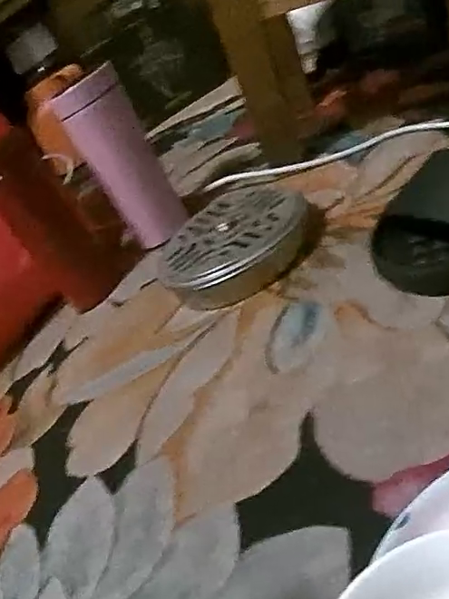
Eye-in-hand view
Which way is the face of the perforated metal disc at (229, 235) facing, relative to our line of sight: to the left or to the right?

left

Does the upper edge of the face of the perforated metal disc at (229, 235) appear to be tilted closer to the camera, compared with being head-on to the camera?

no

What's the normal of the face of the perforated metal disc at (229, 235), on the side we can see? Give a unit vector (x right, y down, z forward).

(-0.45, -0.71, -0.54)

